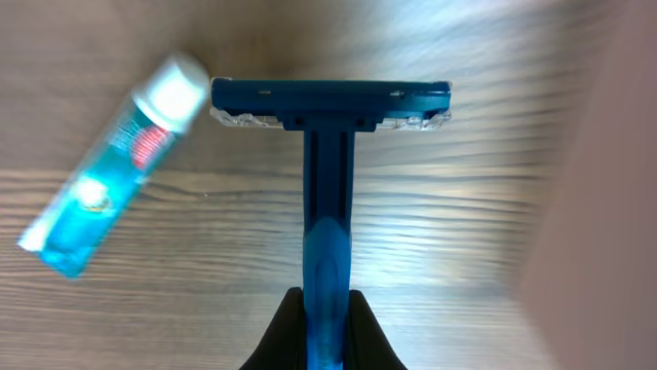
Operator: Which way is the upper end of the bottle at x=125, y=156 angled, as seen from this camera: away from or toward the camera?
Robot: Toward the camera
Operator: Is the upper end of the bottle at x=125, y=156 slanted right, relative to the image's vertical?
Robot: Yes
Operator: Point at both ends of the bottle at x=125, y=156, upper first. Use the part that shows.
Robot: x=197, y=62 and x=41, y=267
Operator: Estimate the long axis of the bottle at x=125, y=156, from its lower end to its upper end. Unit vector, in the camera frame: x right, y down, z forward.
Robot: [0.71, -0.62, -0.34]
